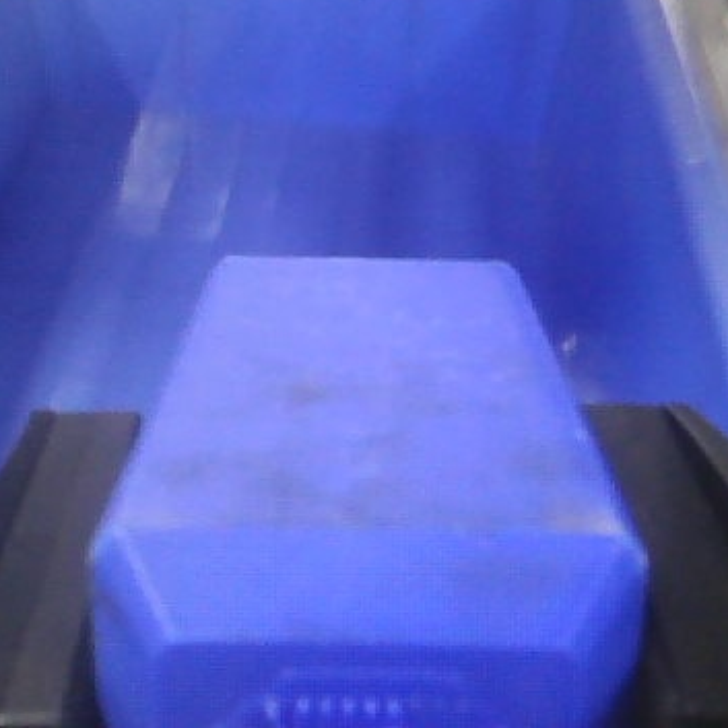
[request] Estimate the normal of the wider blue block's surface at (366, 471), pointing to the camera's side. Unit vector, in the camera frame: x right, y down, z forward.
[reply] x=0.03, y=-0.87, z=-0.49
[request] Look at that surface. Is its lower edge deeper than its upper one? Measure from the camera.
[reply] No
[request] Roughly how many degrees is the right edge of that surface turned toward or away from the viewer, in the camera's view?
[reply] Away from the viewer by 3 deg
